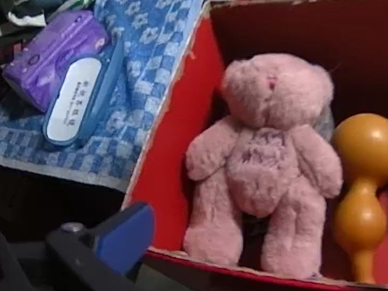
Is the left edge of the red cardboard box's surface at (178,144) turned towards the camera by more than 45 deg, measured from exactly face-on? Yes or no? yes
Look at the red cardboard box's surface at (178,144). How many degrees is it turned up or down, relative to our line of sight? 3 deg down
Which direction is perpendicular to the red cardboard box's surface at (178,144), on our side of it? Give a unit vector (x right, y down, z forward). (0.86, 0.03, -0.51)
